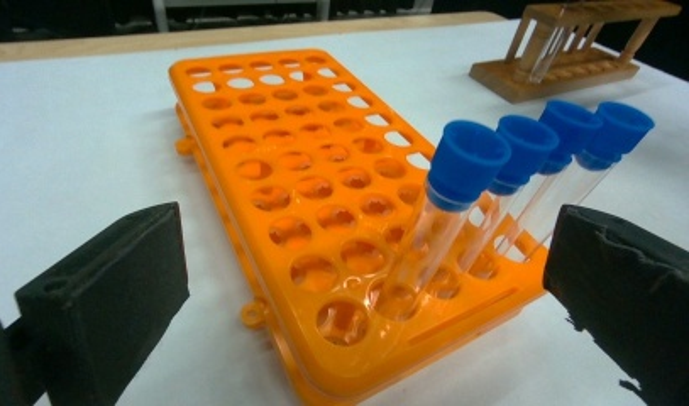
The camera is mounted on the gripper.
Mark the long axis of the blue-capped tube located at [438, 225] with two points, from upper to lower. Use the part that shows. [482, 125] and [394, 321]
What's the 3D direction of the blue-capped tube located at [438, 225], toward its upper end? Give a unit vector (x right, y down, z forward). [0.05, -0.62, -0.79]
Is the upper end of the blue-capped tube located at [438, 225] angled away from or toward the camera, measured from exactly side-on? toward
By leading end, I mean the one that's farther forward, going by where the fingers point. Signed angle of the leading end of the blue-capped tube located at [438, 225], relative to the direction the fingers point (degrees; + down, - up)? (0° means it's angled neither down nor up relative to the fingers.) 56
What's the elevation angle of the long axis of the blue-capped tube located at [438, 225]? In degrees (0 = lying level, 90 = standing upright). 80°
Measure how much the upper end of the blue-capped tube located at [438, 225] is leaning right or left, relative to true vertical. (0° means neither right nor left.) left by 1°
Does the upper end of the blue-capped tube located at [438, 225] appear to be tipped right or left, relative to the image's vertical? right
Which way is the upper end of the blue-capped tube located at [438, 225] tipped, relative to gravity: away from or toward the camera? toward
